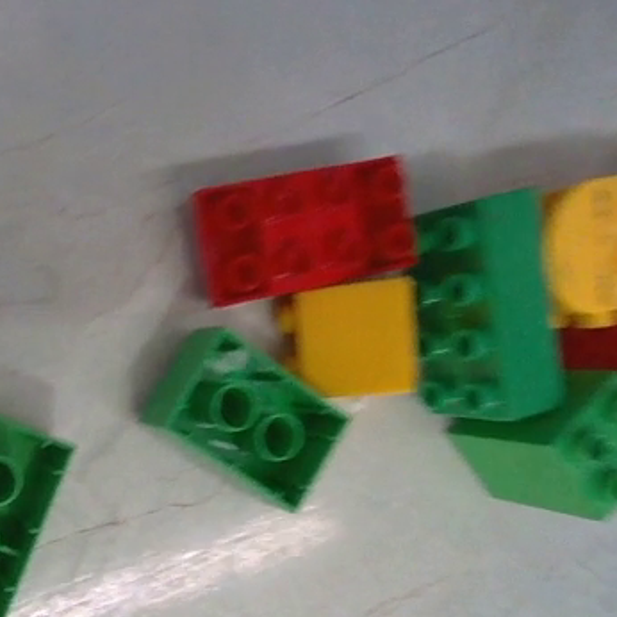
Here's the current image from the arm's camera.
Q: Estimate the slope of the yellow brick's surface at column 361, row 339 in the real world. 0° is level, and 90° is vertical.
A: 40 degrees
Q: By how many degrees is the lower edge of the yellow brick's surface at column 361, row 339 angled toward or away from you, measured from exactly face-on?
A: 4 degrees away from me
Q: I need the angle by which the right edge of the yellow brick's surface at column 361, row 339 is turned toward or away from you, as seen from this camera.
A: 2 degrees toward me
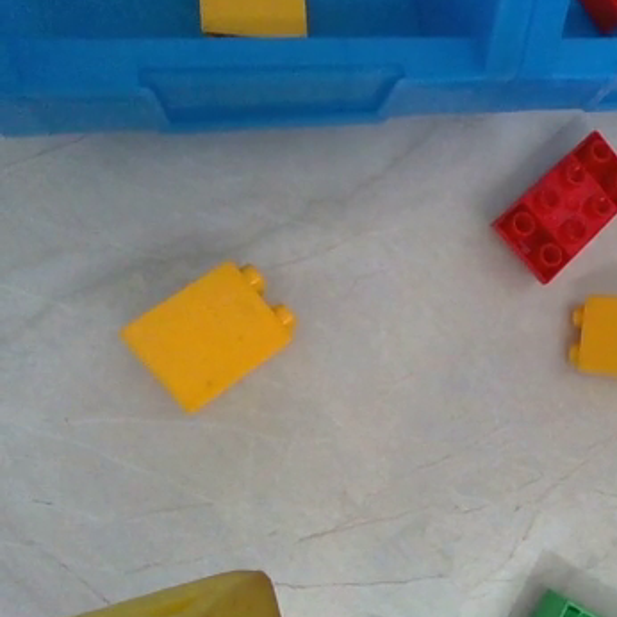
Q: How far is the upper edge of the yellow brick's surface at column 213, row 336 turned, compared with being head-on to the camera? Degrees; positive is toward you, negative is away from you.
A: -5
